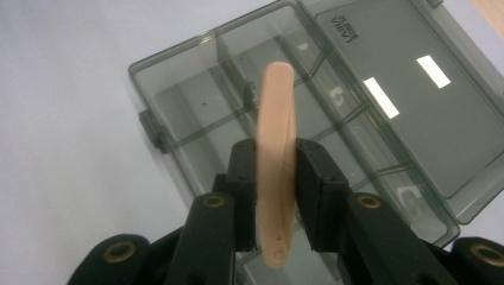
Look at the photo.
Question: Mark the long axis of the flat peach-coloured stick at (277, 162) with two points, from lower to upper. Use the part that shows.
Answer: (275, 267) and (277, 62)

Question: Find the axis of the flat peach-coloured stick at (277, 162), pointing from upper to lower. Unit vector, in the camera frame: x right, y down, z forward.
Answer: (0.01, 0.98, 0.18)

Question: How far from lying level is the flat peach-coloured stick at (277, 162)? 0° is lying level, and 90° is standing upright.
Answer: 24 deg

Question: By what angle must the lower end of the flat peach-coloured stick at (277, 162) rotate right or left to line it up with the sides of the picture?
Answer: turn it right by 1 deg

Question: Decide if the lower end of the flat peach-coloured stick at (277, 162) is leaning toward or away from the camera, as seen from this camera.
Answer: away

